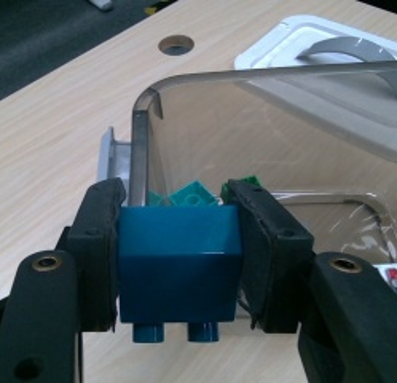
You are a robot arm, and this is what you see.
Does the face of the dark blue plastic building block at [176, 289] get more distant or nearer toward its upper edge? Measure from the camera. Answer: Nearer.
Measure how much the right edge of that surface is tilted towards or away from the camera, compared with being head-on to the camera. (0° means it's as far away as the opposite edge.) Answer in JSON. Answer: {"direction": "away", "degrees": 6}
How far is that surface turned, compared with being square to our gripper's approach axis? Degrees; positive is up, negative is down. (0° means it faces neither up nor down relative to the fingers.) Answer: -4
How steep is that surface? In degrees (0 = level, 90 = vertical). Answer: 56 deg.
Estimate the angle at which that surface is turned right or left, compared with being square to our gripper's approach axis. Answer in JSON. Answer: {"direction": "right", "degrees": 1}
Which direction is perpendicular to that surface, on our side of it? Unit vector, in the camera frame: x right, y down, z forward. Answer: x=0.15, y=0.37, z=-0.92
